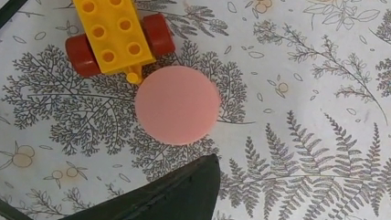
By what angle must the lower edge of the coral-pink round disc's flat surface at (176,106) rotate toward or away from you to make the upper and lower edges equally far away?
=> turn it away from me by 1°
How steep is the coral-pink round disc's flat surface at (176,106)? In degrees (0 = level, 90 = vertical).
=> 1°
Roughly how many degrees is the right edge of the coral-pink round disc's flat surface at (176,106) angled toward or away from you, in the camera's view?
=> toward me by 5°
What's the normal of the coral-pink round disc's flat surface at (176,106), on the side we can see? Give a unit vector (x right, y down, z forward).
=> x=-0.05, y=-0.01, z=-1.00
